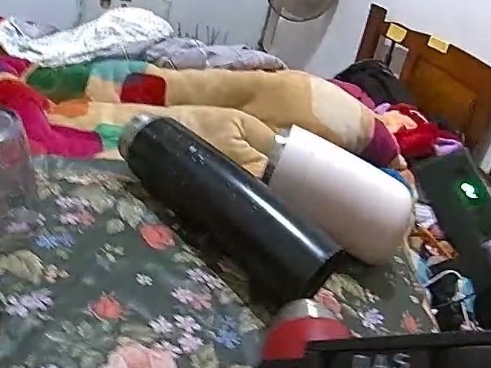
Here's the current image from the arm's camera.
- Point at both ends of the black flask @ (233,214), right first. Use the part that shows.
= (332,305) and (125,130)
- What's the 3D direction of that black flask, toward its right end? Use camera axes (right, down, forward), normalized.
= [0.72, 0.54, -0.44]
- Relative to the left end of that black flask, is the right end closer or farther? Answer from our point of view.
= Closer.
